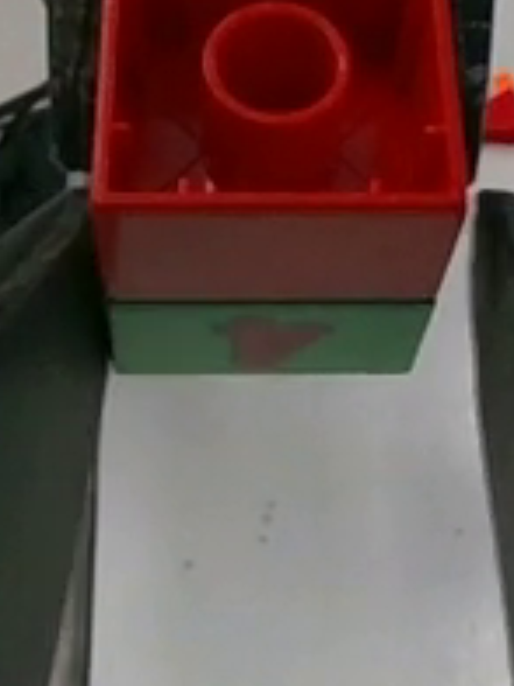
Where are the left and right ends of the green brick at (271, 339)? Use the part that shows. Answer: (109, 338) and (432, 340)
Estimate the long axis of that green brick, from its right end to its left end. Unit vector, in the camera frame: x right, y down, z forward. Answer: (-1.00, -0.01, 0.00)
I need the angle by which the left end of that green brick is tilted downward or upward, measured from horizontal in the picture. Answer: 0 degrees.
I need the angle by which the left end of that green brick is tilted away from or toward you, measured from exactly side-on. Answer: 0 degrees.
